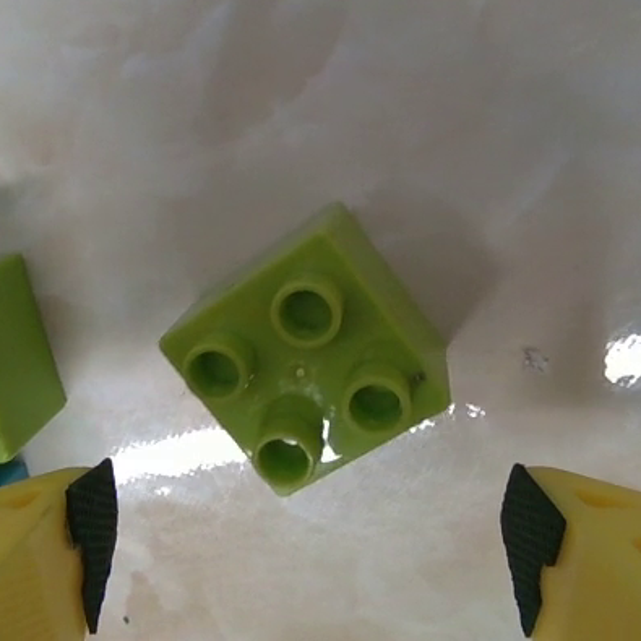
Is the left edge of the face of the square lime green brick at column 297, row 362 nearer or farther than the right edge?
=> farther
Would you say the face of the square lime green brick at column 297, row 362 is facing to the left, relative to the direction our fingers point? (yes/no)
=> yes
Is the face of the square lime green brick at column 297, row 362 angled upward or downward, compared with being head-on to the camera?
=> down
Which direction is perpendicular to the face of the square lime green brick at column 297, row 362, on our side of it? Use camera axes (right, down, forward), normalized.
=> [-0.18, 0.35, -0.92]
